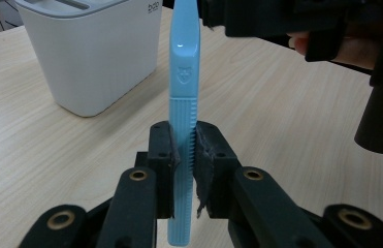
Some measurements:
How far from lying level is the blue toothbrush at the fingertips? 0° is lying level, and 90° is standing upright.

65°

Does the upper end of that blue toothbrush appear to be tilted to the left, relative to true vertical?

yes

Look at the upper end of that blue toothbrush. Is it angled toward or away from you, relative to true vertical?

away

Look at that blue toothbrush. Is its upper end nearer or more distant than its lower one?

nearer

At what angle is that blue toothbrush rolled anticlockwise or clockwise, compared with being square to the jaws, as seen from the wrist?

anticlockwise by 2°

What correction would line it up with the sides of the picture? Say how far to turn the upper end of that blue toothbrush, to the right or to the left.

0°

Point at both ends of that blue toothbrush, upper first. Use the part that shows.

(185,0) and (183,246)

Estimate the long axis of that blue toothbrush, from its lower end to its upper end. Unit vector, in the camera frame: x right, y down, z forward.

(0.02, -0.93, -0.37)

